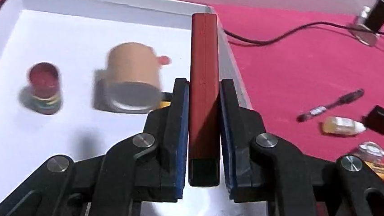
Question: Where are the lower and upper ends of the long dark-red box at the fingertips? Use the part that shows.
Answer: <204, 186> and <204, 12>

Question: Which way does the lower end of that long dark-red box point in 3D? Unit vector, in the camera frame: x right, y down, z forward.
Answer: [-0.02, 0.95, -0.30]

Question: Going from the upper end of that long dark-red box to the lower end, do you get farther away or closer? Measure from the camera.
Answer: Closer

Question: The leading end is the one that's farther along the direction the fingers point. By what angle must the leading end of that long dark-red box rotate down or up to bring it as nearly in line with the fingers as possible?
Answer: Turn it down by 40°

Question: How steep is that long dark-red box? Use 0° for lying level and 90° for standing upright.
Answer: 18°

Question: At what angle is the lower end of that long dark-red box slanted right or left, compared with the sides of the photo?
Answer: 0°

